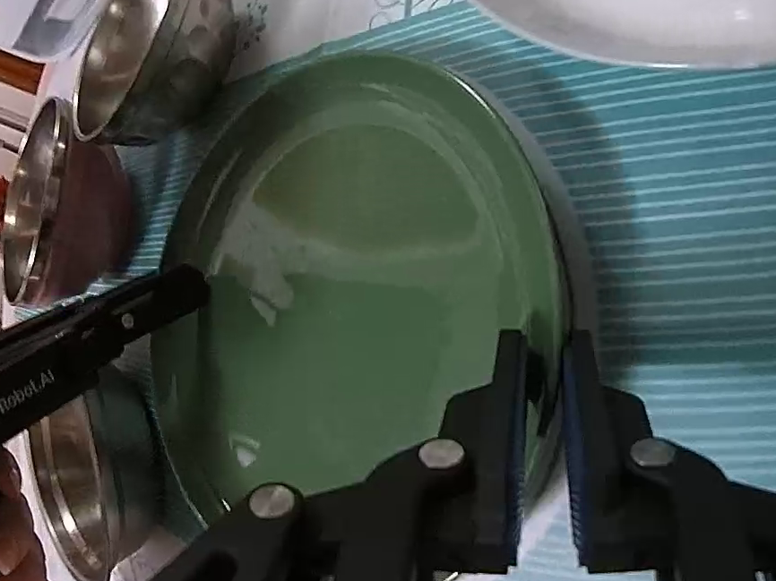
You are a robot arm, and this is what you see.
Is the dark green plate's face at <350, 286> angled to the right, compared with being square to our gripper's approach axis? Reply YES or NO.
NO
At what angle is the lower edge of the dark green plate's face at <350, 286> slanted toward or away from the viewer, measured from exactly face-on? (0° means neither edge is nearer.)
3° toward the viewer.
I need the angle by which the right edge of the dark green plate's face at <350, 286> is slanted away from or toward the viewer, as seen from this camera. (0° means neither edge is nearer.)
43° toward the viewer.
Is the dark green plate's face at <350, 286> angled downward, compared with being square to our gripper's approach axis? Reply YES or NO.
NO
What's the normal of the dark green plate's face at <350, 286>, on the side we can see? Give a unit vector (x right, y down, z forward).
x=-0.63, y=-0.03, z=-0.78
